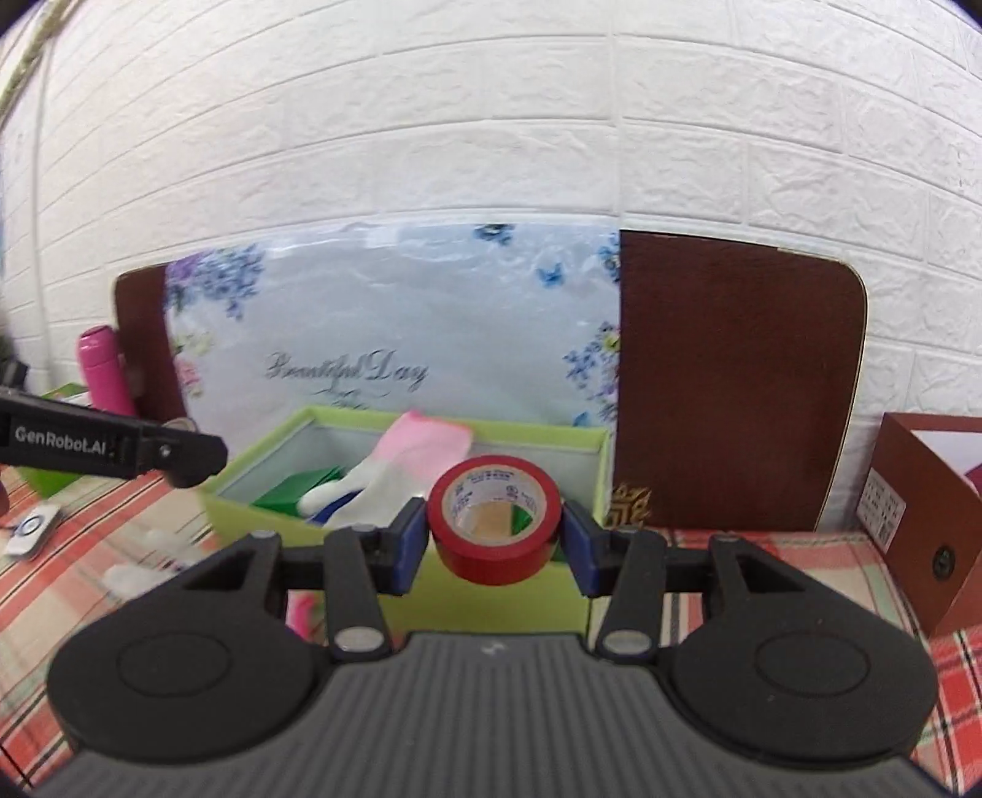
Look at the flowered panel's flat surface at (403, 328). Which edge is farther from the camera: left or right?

left

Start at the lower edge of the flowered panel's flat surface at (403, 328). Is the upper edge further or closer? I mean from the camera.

closer

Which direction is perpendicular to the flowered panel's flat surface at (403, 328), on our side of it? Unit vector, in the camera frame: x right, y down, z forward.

(-0.24, 0.33, -0.91)

